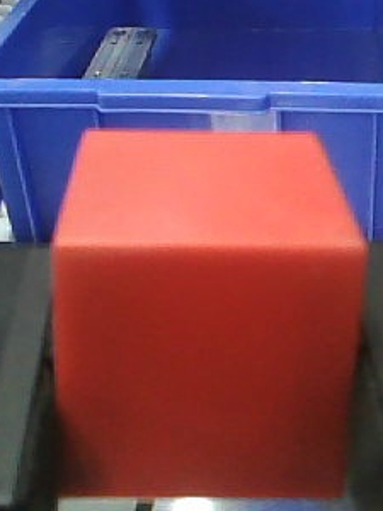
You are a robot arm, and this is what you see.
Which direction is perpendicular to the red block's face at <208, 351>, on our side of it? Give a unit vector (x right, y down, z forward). [0.11, 0.63, -0.77]
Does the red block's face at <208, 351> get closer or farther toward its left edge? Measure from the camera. closer
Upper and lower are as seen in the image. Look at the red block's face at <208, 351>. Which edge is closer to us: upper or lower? the upper edge
